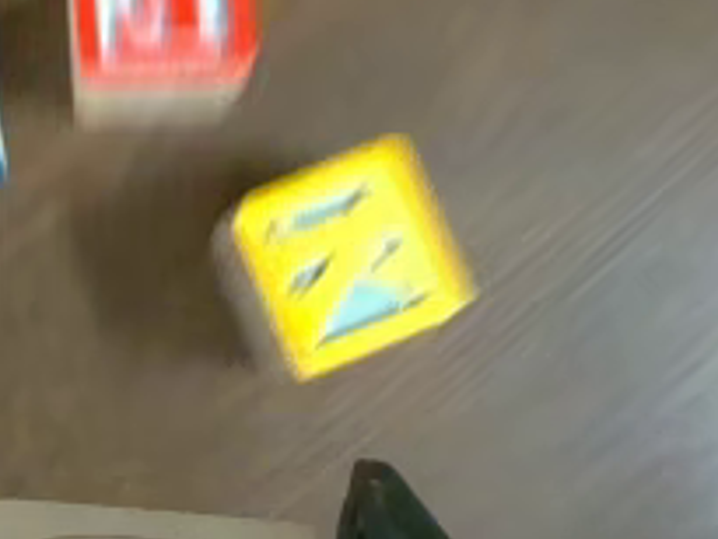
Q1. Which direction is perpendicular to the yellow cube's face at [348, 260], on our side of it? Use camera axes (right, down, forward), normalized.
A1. x=0.29, y=-0.06, z=-0.96

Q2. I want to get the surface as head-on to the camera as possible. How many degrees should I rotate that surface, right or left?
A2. turn it 16° left

